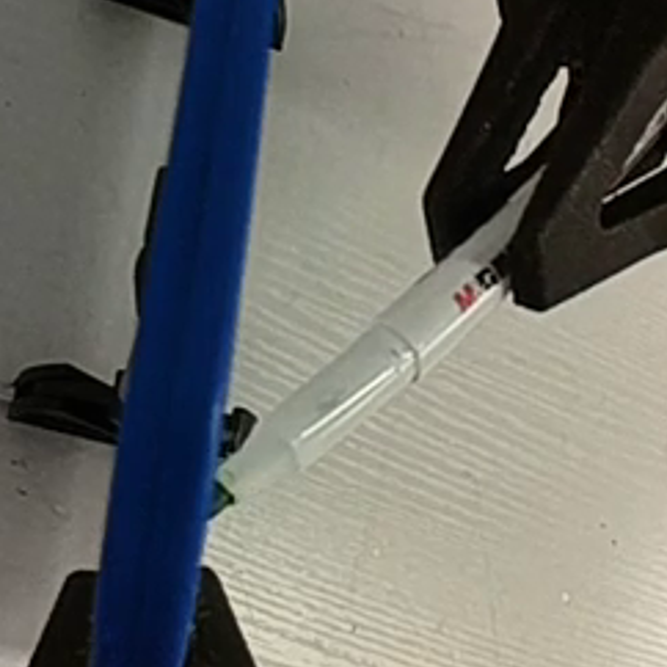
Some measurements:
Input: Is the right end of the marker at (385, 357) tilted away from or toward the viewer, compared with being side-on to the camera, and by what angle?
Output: 26 degrees away
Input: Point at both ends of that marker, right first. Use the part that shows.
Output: (548, 196) and (214, 509)
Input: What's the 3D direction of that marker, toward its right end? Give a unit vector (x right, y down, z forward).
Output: [0.69, -0.61, 0.40]
